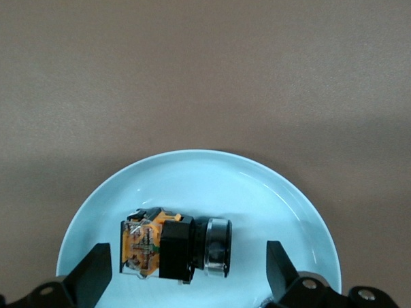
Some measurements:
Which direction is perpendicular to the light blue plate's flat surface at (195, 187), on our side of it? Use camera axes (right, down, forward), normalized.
[-0.02, 0.11, -0.99]

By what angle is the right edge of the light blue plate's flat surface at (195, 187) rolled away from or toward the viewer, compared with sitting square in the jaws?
Toward by 1 degree

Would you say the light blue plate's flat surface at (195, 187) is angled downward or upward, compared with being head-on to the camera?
Down

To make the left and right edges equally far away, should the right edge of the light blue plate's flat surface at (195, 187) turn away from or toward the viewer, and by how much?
Turn it away from the viewer by 4 degrees

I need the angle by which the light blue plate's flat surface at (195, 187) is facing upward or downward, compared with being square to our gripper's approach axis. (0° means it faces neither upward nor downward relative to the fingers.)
0 degrees

